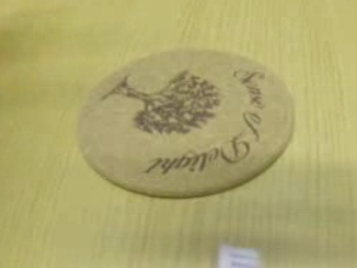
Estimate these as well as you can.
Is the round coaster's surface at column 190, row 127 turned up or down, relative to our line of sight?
Up.
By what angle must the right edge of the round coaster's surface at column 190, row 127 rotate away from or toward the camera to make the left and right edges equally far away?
Turn it 4 degrees away from the camera.
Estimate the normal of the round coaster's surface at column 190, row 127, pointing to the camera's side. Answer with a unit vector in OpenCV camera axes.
(-0.08, -0.64, -0.76)
